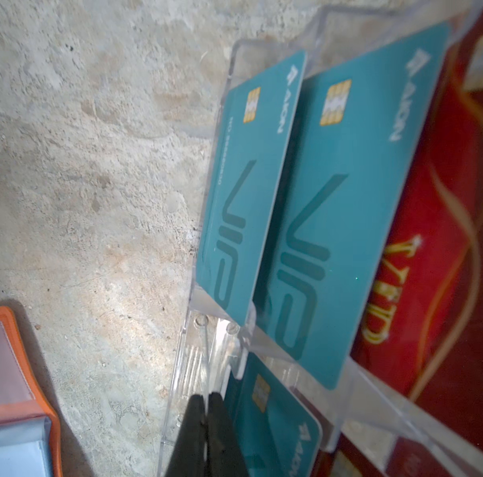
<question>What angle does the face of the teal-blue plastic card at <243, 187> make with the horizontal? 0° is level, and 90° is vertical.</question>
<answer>58 deg</answer>
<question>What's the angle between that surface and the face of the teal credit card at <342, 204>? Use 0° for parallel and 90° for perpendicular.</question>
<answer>0 deg</answer>
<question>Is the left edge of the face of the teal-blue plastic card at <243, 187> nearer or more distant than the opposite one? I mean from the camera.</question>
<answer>more distant</answer>
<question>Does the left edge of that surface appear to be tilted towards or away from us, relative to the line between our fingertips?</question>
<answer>away</answer>
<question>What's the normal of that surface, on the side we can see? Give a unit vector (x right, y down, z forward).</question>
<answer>(-0.81, -0.11, -0.57)</answer>
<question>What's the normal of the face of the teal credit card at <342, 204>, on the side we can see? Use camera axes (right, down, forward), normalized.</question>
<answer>(-0.82, -0.11, -0.57)</answer>
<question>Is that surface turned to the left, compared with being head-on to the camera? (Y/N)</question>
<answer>Y</answer>
